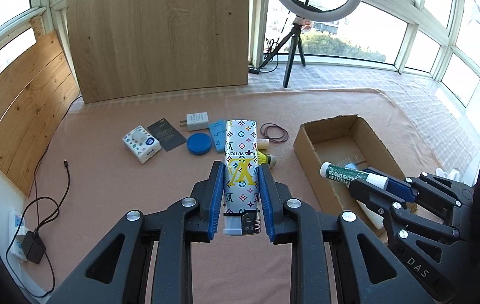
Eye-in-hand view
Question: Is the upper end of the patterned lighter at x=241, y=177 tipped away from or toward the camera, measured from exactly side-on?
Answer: Away.

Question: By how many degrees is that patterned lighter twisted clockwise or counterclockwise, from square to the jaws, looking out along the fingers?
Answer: 0 deg.

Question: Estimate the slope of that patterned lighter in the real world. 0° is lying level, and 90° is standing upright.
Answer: 19 deg.

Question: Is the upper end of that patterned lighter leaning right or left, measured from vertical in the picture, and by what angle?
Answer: 0 deg.

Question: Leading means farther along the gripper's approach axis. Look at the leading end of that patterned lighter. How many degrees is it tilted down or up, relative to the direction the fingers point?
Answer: Up by 47 deg.

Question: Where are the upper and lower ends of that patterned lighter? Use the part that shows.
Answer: x=241, y=119 and x=241, y=234

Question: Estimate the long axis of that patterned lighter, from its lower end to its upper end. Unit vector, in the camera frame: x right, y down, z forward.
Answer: x=0.00, y=-0.95, z=0.30

